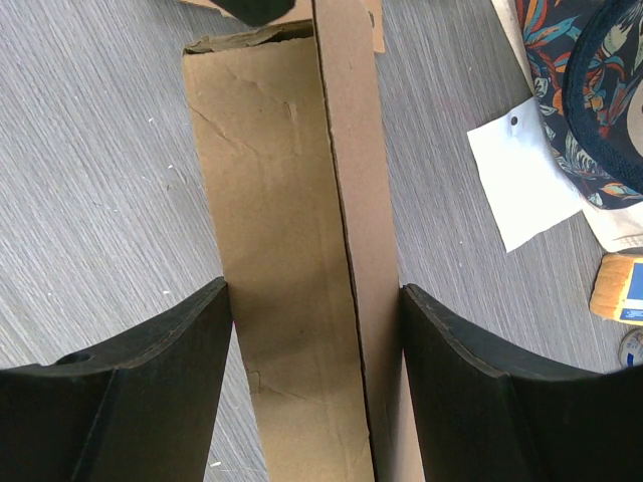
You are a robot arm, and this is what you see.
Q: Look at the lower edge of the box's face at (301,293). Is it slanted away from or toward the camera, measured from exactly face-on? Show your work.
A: Normal (right, down, forward): [-0.25, 0.23, -0.94]
Result: away
